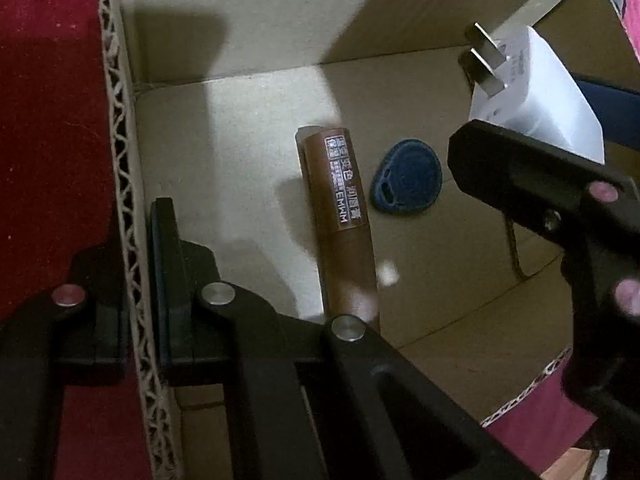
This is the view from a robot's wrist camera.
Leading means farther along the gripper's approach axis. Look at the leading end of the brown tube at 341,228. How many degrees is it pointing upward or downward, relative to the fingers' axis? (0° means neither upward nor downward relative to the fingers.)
57 degrees up

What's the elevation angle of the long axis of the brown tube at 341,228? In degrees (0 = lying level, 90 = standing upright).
3 degrees

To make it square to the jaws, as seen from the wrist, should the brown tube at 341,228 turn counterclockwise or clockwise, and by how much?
turn it 8 degrees CW

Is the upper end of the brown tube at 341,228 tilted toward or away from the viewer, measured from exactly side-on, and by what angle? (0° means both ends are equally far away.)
4 degrees toward

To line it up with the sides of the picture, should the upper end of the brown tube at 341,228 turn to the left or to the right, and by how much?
turn it 8 degrees right

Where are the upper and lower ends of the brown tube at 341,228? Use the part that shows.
321,122 and 352,336

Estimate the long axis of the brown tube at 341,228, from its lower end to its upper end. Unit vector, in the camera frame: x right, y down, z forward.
x=-0.17, y=-0.98, z=-0.08

